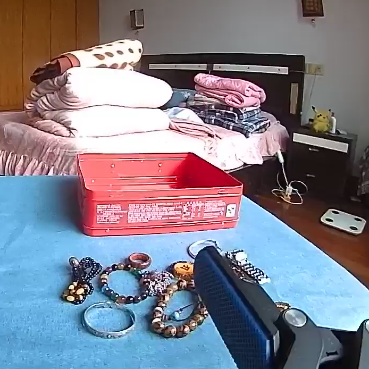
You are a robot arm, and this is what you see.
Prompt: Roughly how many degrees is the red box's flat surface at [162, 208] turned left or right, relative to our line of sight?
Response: 18 degrees right

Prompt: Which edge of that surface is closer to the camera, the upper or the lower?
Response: upper

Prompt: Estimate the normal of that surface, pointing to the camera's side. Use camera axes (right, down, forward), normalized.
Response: [0.36, 0.29, -0.89]

